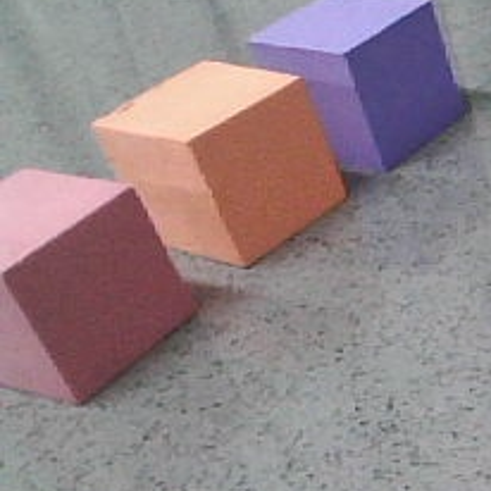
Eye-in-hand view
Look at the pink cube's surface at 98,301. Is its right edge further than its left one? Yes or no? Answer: Yes
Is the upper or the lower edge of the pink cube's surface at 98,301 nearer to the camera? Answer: Upper
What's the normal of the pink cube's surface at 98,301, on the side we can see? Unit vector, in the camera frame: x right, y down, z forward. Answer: x=0.68, y=0.14, z=-0.72
